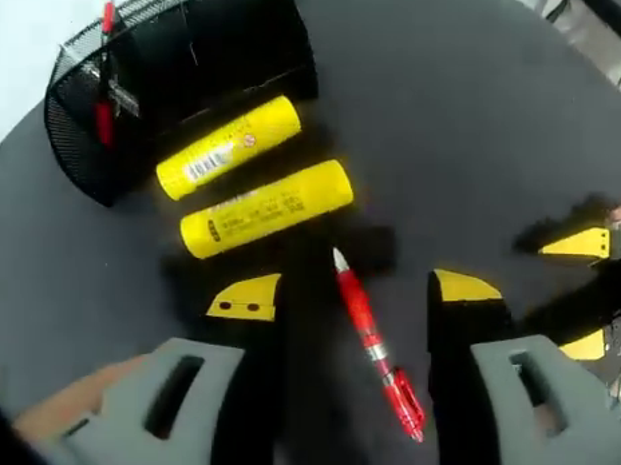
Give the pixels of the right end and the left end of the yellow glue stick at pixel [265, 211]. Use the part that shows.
[347, 177] and [184, 243]
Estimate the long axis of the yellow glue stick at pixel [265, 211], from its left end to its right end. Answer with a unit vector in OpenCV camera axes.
(0.92, -0.40, -0.01)
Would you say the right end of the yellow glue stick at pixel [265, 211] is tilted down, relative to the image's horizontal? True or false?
False.
